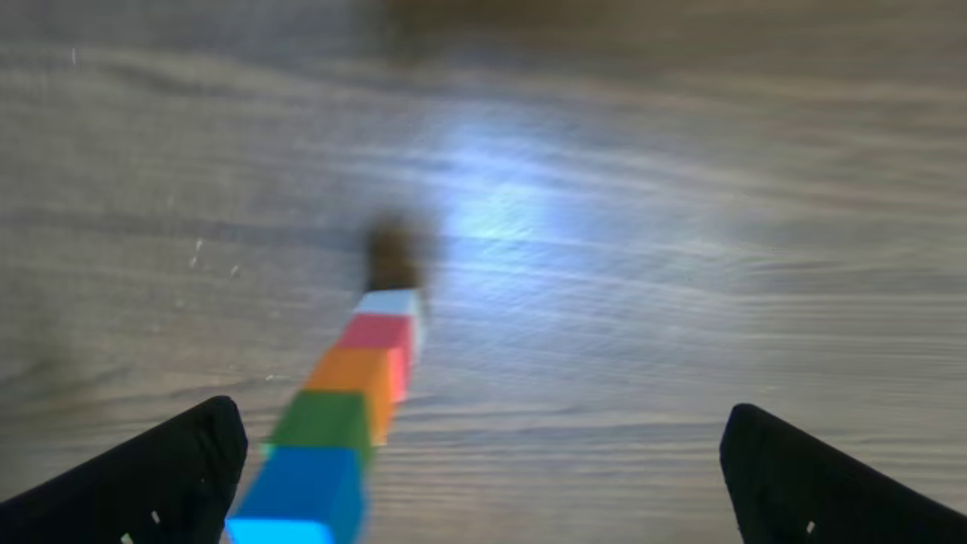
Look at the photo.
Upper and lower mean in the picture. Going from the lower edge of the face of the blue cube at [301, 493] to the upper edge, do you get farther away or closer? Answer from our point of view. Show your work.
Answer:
Normal (right, down, forward): (-0.03, -0.91, -0.41)
Result: farther away
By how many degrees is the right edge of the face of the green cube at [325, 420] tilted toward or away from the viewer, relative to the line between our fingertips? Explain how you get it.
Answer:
Normal (right, down, forward): (-0.05, -0.89, -0.44)
Line between the fingertips: (1.00, 0.02, 0.00)
Result: toward the viewer by 4 degrees
